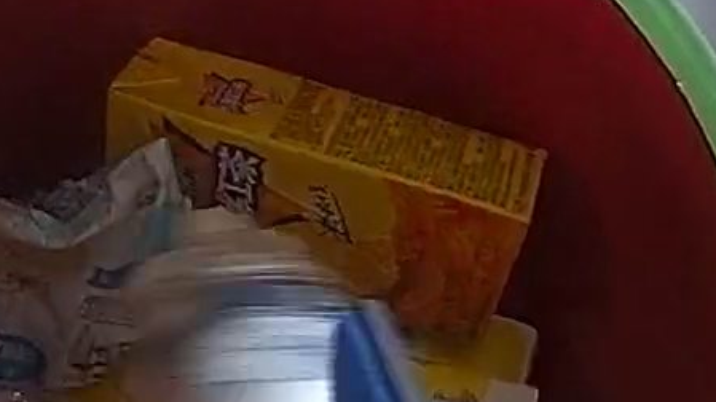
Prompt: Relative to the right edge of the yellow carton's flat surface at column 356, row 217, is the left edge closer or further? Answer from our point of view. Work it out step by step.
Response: Normal (right, down, forward): (-0.20, 0.56, -0.81)
Result: Further

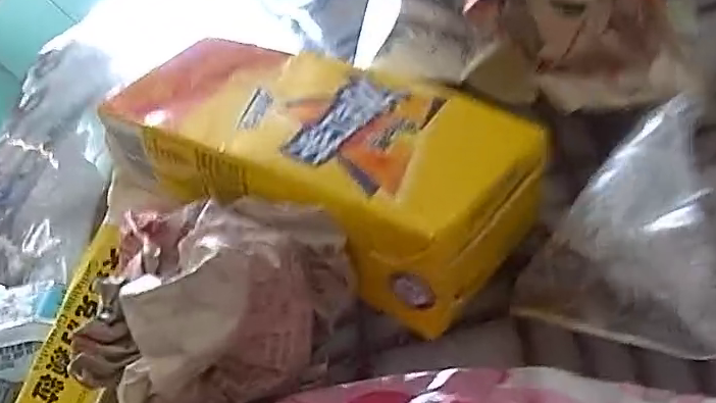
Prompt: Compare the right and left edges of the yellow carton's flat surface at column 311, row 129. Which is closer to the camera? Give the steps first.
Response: Normal (right, down, forward): (-0.14, -0.73, -0.67)
Result: The right edge

